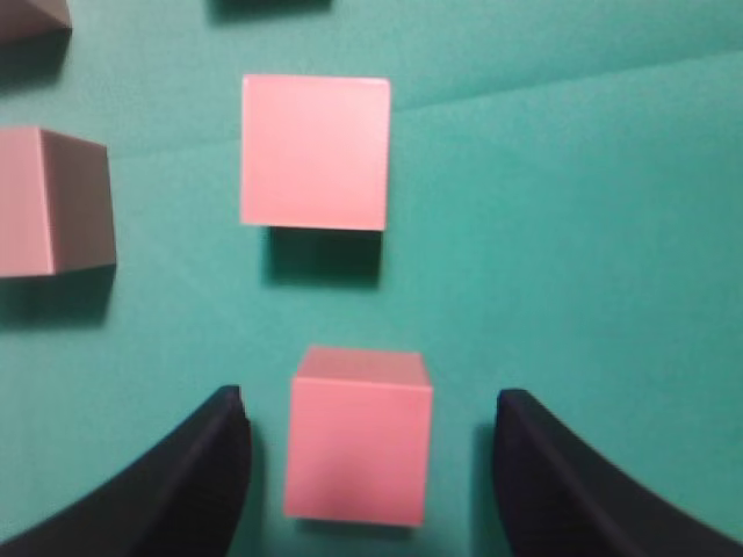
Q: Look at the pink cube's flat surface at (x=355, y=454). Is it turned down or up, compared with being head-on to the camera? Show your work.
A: Normal (right, down, forward): x=-0.04, y=0.12, z=-0.99
Result: Down
